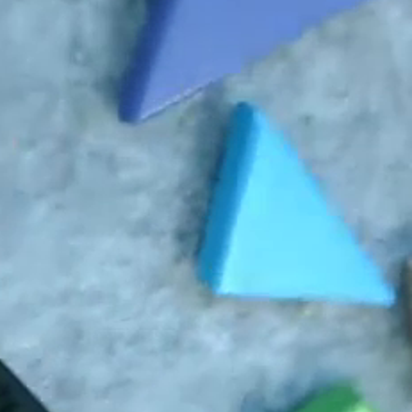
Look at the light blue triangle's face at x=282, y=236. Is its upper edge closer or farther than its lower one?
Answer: closer
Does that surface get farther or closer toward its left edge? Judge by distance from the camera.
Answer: closer
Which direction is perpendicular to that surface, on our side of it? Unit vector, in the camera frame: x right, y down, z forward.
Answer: [0.36, 0.38, -0.85]
